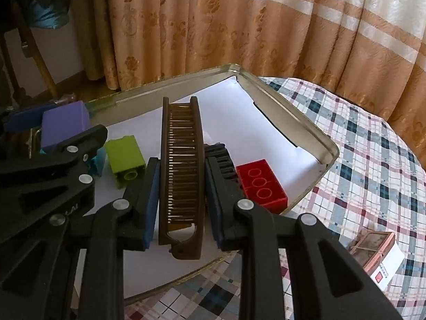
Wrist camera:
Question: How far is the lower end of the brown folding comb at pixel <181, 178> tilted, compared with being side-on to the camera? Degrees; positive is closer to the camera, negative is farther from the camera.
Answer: 25

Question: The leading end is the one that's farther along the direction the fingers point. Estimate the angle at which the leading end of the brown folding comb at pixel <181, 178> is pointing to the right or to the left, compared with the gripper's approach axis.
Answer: Right by 2°

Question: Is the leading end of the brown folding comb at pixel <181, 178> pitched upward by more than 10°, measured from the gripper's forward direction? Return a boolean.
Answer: True

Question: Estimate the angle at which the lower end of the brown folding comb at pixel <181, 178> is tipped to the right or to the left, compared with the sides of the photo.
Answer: Left by 1°

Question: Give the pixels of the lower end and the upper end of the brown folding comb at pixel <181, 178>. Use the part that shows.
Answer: <179, 259> and <183, 96>

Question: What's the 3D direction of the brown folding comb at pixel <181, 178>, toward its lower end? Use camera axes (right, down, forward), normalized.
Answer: [0.06, 0.89, -0.44]

